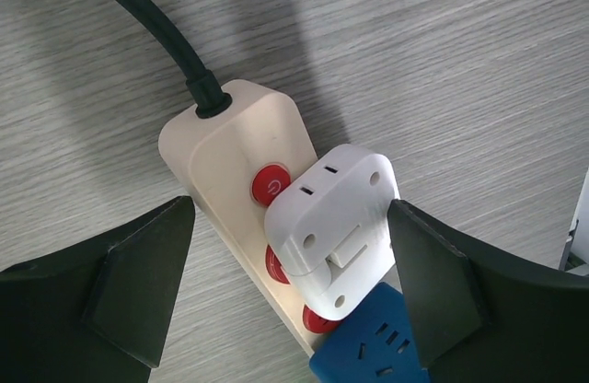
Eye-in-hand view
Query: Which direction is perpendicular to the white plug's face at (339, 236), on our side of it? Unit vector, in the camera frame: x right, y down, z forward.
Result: (0.56, 0.31, -0.77)
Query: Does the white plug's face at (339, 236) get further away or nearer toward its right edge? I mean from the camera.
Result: Further away.
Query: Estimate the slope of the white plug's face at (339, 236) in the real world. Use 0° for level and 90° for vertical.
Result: 24 degrees.
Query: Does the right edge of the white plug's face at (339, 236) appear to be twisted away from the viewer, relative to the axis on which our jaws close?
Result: Yes.
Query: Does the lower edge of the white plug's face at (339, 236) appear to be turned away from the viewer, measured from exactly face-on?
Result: Yes.
